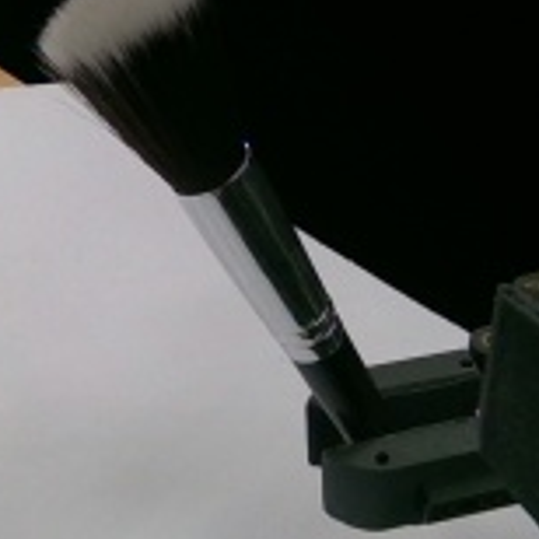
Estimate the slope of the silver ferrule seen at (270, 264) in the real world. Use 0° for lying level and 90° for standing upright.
42 degrees
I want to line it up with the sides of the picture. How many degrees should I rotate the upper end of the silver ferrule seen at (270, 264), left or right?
turn it right by 31 degrees
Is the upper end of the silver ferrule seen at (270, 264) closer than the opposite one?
yes
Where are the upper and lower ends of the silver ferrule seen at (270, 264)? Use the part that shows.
(216, 174) and (326, 356)
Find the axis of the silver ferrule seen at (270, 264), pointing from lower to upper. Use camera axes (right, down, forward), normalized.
x=-0.38, y=-0.63, z=-0.68
